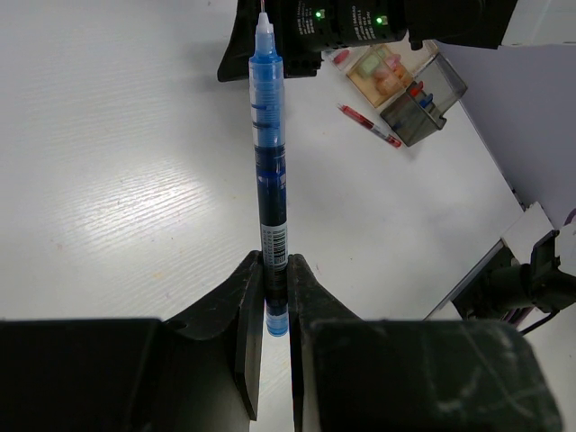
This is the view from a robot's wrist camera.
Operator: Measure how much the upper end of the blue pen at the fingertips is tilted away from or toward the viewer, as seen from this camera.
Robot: Toward by 28°.
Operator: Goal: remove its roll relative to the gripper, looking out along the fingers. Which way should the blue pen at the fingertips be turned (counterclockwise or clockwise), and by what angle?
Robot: Turn it CW by 1°.
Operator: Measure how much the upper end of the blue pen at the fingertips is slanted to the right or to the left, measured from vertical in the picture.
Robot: Left by 3°.
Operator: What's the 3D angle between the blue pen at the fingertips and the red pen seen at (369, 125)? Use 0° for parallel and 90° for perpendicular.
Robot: 57°.
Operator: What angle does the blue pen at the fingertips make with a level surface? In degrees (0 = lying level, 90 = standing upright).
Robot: 42°.
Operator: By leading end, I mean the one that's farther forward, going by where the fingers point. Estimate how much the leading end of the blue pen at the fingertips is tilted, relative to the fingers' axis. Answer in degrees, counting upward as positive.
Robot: 69
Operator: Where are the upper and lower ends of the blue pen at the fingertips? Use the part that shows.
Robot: (263, 12) and (279, 336)
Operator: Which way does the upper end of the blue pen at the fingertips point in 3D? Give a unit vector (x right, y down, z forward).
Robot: [-0.02, -0.88, -0.48]
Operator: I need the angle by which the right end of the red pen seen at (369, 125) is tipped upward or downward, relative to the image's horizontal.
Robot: Down by 34°.
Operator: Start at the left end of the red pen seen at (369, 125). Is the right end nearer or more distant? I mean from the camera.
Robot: More distant.
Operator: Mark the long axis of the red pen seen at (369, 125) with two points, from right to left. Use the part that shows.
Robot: (400, 146) and (338, 104)
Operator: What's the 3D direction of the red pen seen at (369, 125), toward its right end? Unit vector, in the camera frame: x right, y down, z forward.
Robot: [0.84, 0.43, 0.32]
